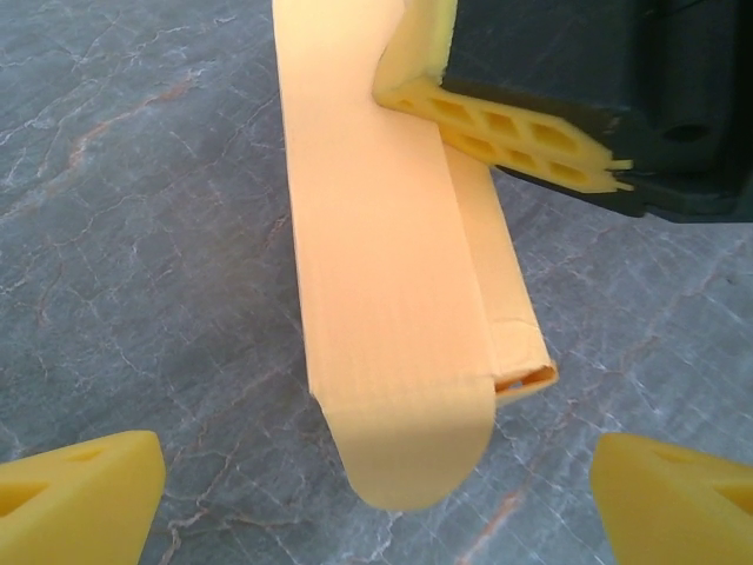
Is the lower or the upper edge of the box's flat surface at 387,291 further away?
upper
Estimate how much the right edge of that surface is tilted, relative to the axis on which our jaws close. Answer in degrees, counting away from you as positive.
-3
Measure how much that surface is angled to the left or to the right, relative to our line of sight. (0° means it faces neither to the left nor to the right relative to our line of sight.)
3 degrees left
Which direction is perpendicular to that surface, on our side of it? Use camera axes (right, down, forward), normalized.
(-0.08, -0.32, -0.95)
